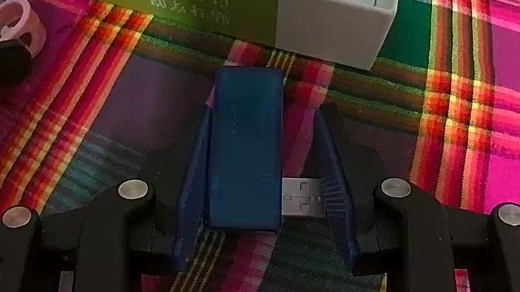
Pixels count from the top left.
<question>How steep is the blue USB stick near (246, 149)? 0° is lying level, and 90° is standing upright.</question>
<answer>5 degrees</answer>
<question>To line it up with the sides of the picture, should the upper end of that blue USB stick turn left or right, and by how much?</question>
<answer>0 degrees</answer>
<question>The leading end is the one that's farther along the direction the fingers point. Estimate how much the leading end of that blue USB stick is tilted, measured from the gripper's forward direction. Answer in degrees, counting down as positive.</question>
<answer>-43</answer>
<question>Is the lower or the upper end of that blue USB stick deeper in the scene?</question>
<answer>upper</answer>
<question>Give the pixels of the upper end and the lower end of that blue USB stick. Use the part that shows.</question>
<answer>(246, 67) and (246, 230)</answer>
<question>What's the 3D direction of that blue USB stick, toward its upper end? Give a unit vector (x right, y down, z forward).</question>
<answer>[-0.02, -0.97, 0.23]</answer>
